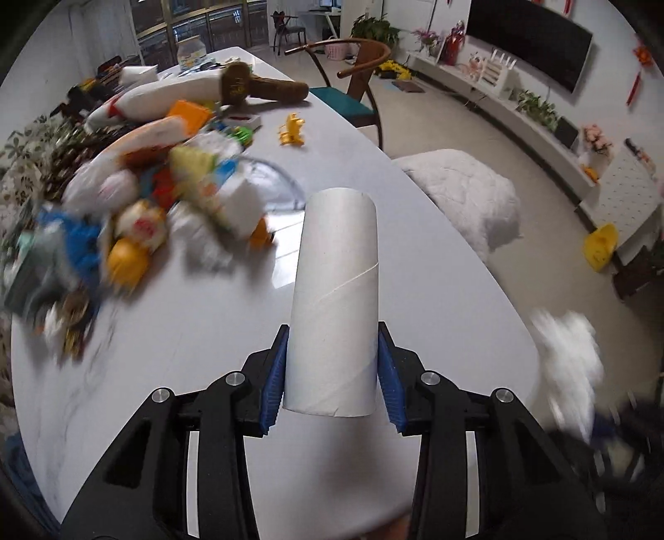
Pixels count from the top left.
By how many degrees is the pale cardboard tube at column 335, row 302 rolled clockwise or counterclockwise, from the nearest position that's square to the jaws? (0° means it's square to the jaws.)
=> Clockwise by 3°
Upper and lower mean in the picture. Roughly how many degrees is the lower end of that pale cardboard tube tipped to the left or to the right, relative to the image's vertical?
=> To the left by 2°
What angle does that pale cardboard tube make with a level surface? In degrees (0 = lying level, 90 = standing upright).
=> 4°
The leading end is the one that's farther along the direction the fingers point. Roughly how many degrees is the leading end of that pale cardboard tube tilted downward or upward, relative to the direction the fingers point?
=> Upward by 50°
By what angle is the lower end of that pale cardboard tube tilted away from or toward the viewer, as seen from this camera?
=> Toward the viewer by 22°
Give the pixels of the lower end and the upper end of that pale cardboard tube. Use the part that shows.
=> column 331, row 416 and column 340, row 187
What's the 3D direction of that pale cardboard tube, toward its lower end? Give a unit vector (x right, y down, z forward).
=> x=-0.04, y=0.91, z=-0.42
